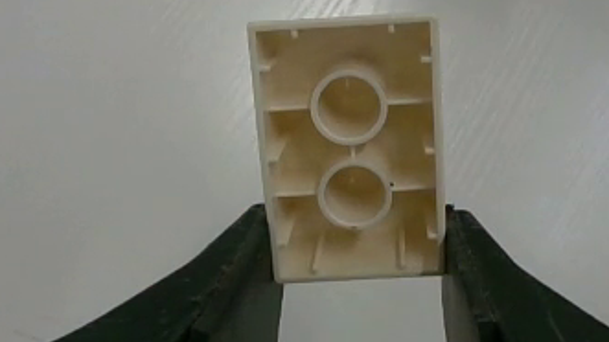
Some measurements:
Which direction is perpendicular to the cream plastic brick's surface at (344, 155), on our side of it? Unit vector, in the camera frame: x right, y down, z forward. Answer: (-0.15, 0.29, -0.94)
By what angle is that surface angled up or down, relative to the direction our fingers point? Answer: 35 deg up.
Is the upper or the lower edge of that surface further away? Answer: Lower.
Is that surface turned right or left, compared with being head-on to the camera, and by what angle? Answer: 6 deg left.
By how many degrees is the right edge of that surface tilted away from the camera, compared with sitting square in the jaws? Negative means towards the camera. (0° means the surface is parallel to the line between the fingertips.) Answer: -2
